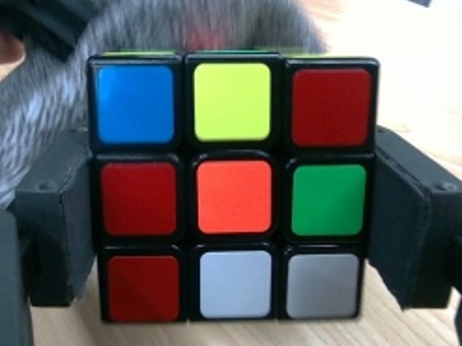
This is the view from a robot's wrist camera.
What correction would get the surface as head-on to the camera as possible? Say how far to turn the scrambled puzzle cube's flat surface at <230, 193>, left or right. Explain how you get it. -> Normal (right, down, forward): x=0.12, y=0.29, z=-0.95
Result: Turn it left by 7 deg
